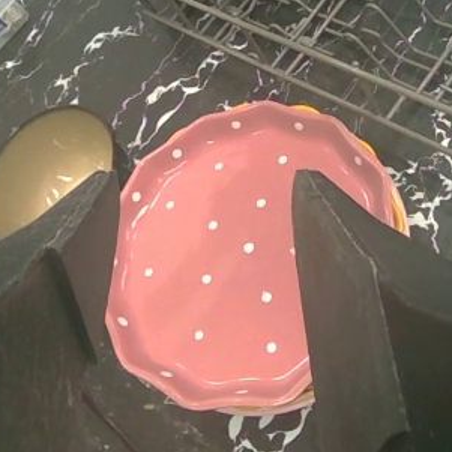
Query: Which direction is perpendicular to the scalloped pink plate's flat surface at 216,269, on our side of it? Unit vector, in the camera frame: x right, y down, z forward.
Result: [-0.36, -0.40, -0.84]
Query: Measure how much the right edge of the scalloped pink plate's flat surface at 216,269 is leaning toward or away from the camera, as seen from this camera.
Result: Toward by 23°
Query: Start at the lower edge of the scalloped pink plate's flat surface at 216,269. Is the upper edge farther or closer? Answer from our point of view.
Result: Farther
